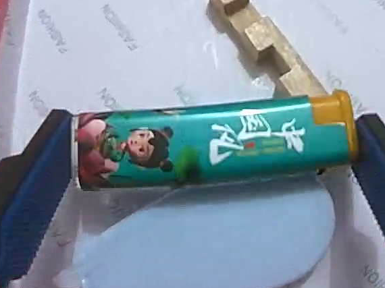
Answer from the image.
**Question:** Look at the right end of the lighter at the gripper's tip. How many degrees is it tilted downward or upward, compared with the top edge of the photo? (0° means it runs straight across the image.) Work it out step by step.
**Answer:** Ends: right x=355, y=126; left x=73, y=154
Result: 6 deg upward

